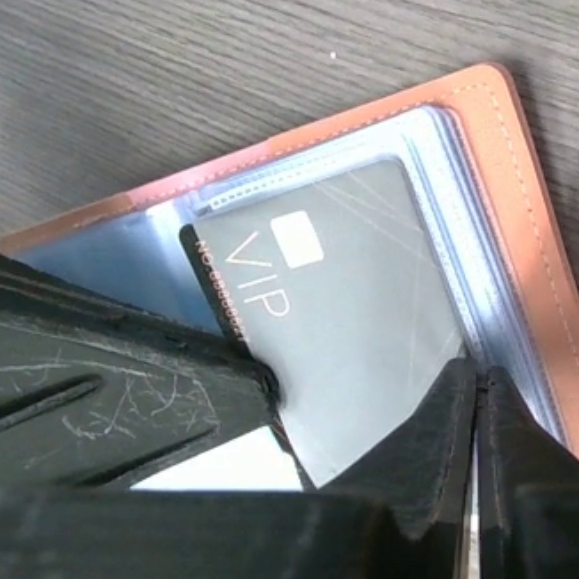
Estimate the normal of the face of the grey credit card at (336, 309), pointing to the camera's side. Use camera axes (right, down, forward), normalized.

[-0.53, 0.34, -0.78]

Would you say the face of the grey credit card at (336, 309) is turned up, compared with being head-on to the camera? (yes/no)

no

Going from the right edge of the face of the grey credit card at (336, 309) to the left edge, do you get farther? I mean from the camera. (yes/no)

yes

